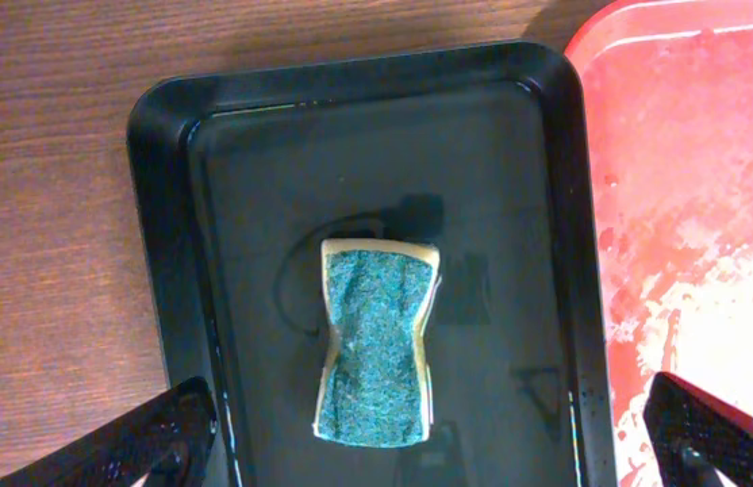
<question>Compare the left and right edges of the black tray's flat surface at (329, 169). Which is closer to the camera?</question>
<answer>right</answer>
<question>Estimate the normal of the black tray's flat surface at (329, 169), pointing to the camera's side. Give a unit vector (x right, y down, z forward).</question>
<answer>x=-0.10, y=0.07, z=-0.99</answer>
